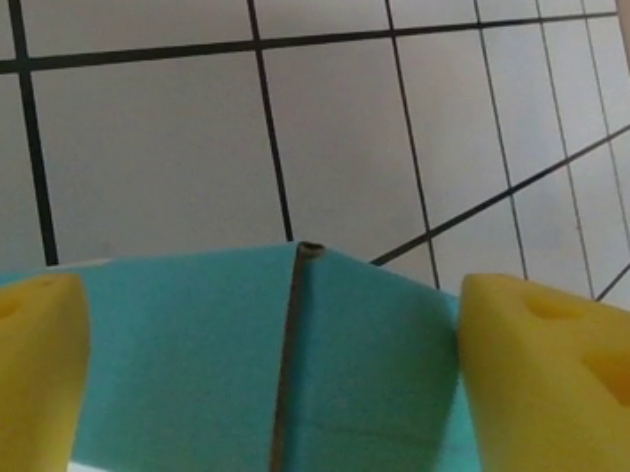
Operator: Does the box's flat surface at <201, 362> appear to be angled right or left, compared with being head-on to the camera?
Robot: Left
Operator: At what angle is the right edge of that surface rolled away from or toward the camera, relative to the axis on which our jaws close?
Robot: 37° toward the camera
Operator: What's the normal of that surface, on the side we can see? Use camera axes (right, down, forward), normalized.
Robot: [-0.54, -0.07, -0.84]
